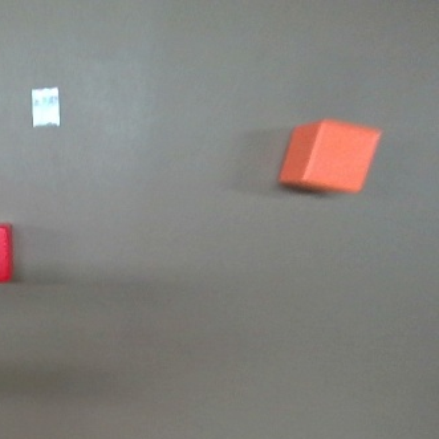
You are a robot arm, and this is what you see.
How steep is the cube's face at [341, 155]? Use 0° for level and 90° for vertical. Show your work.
Normal (right, down, forward): (0.28, 0.10, -0.95)
Up: (0.31, 0.06, -0.95)
Result: 3 deg

